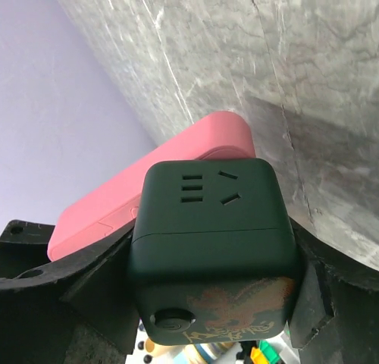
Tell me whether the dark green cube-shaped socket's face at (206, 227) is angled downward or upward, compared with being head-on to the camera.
up

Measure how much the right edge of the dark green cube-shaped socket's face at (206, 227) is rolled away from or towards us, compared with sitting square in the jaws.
1 degree towards

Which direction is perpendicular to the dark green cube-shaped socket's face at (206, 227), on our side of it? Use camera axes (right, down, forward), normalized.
x=-0.11, y=-0.67, z=-0.73

